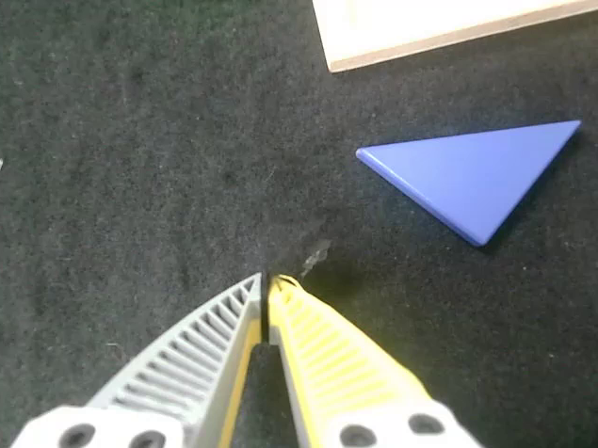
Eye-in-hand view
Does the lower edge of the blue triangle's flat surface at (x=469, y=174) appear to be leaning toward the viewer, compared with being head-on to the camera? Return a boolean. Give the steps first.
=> Normal (right, down, forward): [-0.07, -0.12, -0.99]
Result: True
